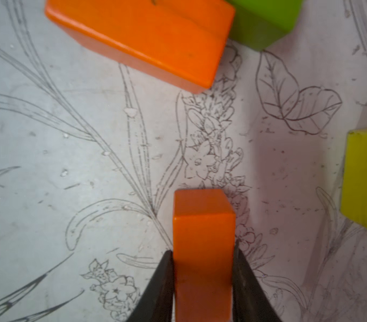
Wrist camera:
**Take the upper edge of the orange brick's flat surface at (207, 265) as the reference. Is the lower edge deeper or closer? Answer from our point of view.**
deeper

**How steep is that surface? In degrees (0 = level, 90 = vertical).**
2 deg

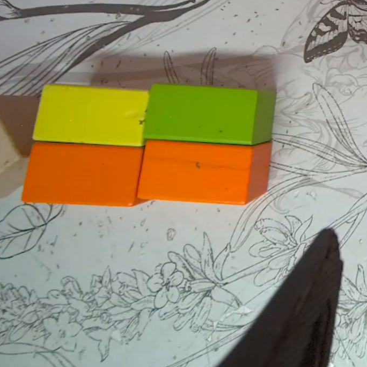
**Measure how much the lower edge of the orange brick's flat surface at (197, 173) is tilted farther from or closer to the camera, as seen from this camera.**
7 deg farther from the camera

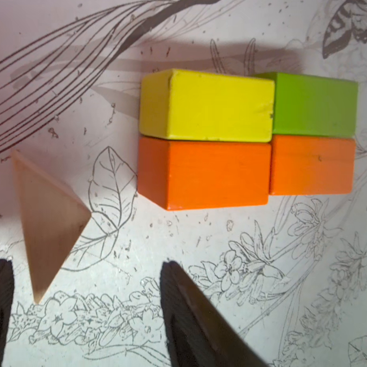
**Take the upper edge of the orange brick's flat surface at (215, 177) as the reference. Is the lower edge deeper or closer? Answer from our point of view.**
deeper

